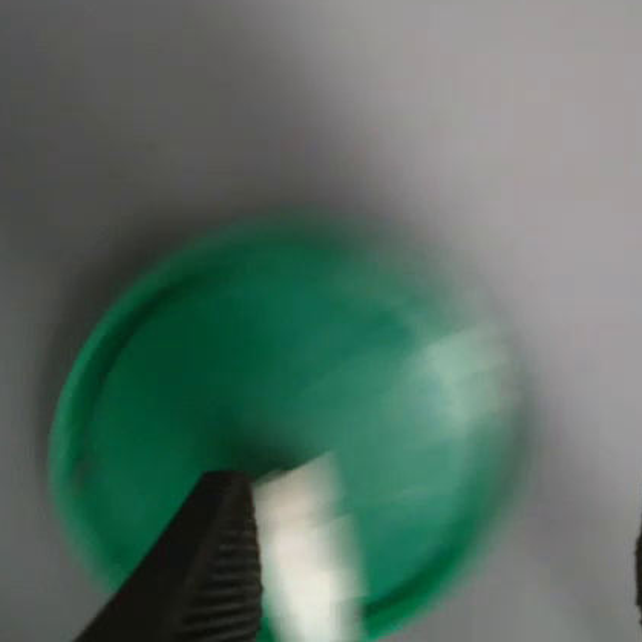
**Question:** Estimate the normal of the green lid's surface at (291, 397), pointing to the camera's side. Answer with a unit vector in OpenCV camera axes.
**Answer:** (0.01, 0.35, -0.94)

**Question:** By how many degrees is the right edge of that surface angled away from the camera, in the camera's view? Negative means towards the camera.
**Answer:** -1

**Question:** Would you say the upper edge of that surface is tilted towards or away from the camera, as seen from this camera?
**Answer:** Towards

